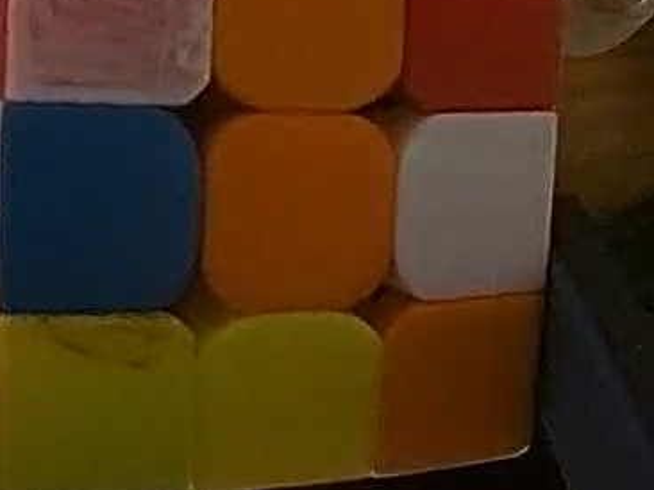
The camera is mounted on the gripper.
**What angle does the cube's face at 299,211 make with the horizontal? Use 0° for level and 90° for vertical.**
2°

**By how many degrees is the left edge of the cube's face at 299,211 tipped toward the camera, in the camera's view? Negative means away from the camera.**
20

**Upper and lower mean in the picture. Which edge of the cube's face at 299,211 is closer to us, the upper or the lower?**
Upper

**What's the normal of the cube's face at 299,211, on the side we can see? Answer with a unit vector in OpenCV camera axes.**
(0.36, 0.22, -0.91)

